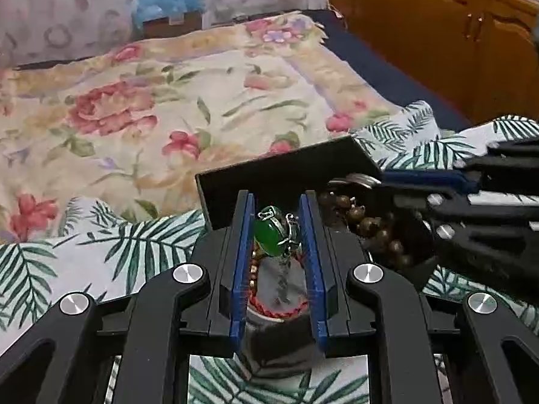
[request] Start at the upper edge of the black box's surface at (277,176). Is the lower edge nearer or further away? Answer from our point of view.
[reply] further away
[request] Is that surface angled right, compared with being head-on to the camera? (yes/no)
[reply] yes
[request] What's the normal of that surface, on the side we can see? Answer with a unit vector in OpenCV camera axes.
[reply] (0.31, 0.49, -0.81)
